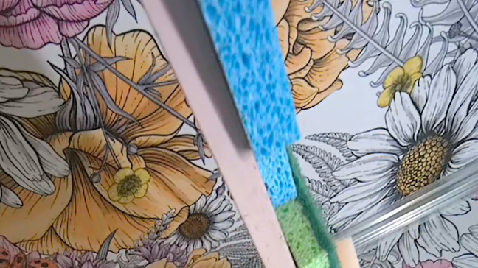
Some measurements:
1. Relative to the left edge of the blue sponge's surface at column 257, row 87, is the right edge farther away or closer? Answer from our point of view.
farther away
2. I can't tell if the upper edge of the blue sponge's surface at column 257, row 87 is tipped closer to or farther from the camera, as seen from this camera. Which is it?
closer
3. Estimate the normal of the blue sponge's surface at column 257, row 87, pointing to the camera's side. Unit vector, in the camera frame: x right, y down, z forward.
(0.37, 0.60, -0.71)
